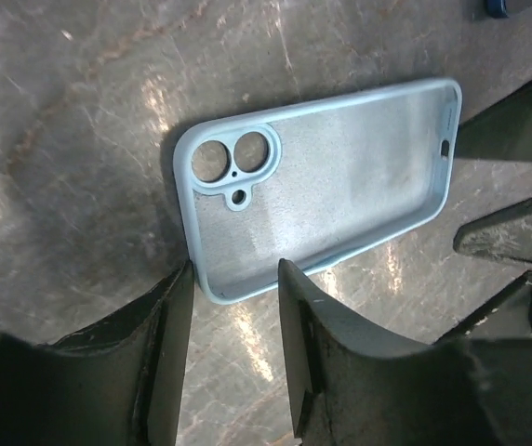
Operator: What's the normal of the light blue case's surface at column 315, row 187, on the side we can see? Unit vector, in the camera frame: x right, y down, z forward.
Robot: (0.52, 0.32, -0.79)
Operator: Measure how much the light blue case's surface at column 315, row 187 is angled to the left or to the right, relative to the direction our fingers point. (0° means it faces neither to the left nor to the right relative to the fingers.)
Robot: 31 deg to the right.
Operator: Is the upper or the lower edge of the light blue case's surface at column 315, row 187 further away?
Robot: The lower edge.
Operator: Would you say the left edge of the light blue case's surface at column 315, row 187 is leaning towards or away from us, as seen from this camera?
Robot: Towards us.
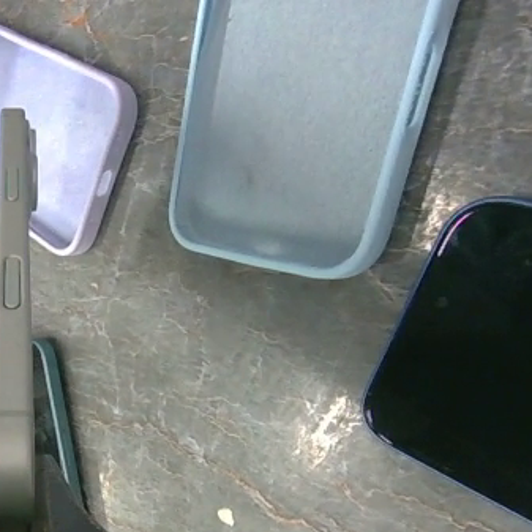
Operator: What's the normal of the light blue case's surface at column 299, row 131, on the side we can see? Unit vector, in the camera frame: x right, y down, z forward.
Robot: (-0.53, 0.01, -0.85)
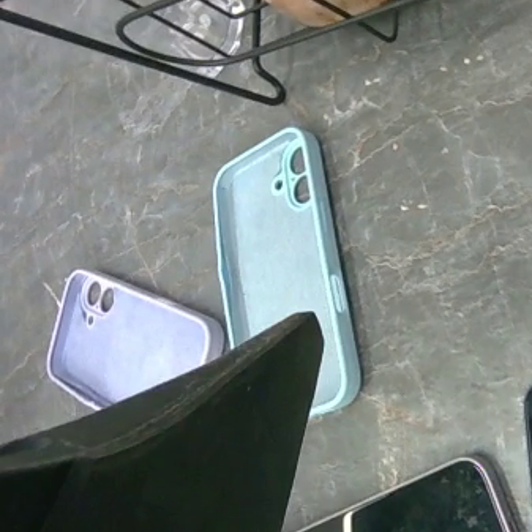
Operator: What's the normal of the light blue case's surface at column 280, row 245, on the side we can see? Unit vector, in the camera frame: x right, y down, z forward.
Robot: (-0.73, -0.12, -0.67)
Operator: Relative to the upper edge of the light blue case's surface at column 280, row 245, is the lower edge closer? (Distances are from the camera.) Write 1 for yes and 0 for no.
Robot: 1
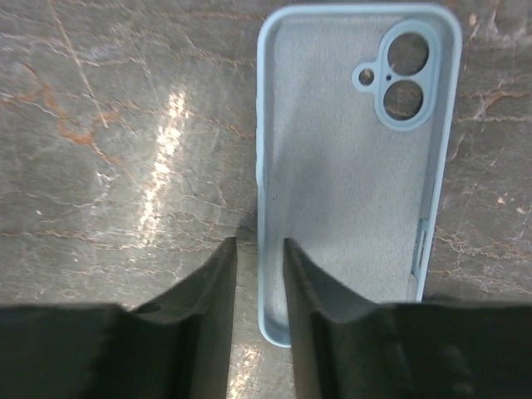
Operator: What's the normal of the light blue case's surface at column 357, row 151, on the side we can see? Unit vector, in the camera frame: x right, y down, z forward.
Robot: (-0.05, 0.29, -0.96)
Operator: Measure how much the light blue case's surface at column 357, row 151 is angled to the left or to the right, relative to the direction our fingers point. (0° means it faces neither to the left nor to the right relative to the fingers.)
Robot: 4 deg to the left.
